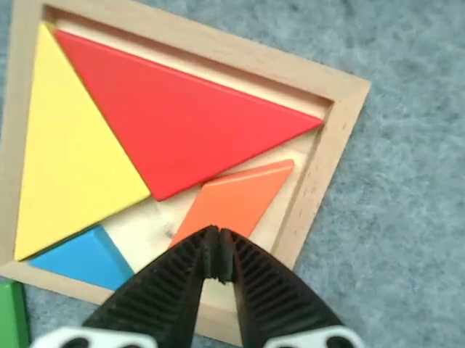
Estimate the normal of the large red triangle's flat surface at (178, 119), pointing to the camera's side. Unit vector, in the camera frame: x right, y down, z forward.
[-0.07, 0.27, -0.96]
